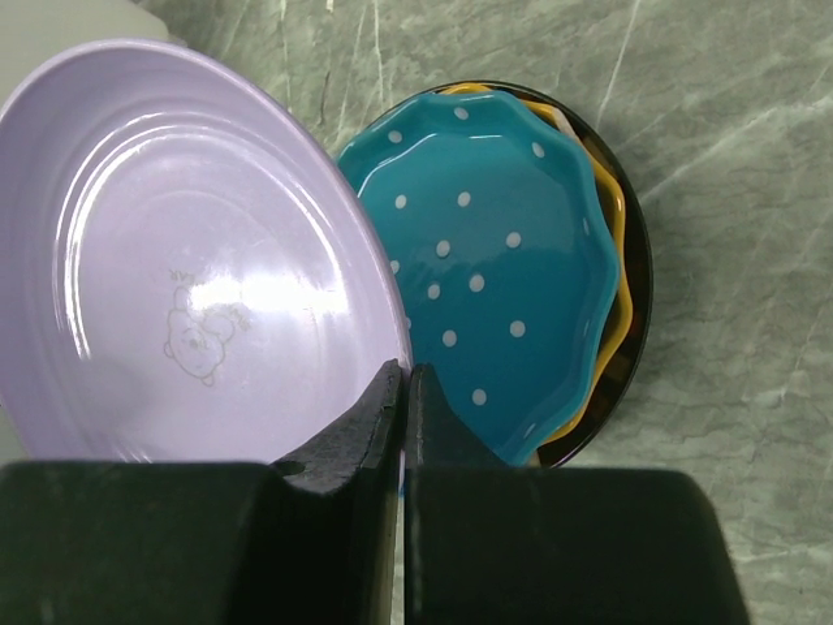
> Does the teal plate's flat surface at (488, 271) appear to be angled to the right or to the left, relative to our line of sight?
To the left.
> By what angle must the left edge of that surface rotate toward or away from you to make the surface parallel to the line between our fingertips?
Turn it toward me by 36°.
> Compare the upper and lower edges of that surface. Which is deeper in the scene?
The upper edge.
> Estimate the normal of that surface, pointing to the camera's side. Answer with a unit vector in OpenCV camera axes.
(-0.62, -0.09, -0.78)
